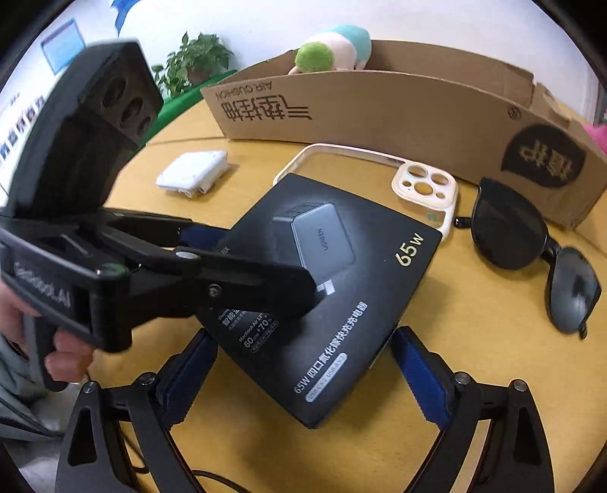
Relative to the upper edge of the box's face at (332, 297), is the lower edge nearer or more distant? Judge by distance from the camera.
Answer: nearer
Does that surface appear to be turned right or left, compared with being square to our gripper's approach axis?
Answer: left
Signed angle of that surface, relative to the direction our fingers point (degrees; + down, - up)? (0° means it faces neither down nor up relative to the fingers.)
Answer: -42
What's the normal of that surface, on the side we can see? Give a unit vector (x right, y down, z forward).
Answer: x=-0.21, y=-0.51, z=-0.84
